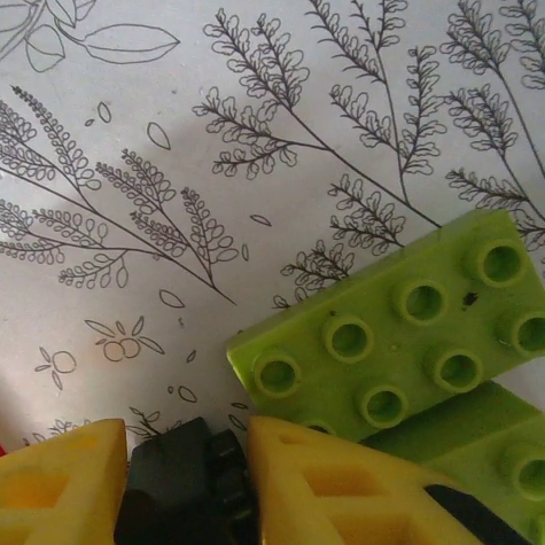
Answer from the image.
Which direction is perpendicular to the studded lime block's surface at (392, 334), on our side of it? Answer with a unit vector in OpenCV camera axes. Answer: [0.13, 0.08, -0.99]
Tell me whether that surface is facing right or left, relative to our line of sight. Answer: Right.
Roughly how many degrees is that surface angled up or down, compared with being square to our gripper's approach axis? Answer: 21 degrees up.
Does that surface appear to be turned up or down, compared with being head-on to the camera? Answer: Down.
